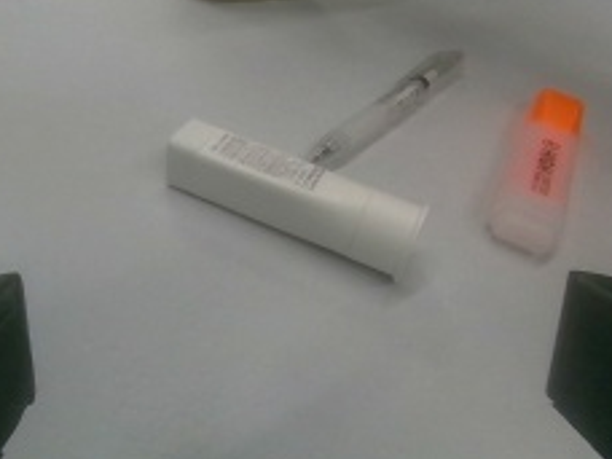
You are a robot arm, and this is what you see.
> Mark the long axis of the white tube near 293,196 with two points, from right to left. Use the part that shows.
420,249 and 169,144
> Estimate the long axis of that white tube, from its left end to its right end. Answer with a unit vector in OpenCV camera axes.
[0.90, 0.40, -0.15]
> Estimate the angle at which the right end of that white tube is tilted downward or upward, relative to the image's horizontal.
Down by 23°
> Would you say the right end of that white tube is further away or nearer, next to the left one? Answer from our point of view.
Nearer
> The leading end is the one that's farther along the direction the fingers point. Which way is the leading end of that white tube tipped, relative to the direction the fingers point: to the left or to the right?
Left
